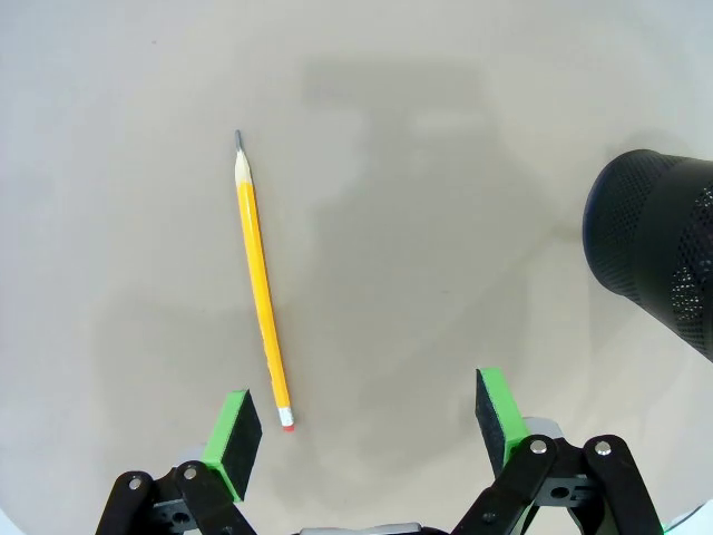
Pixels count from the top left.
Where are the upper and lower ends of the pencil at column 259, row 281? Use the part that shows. column 238, row 130 and column 289, row 431
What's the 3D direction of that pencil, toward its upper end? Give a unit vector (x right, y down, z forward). (-0.10, -0.96, -0.27)
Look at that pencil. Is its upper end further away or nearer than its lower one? Nearer.
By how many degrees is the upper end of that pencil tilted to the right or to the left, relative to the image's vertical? Left by 10 deg.
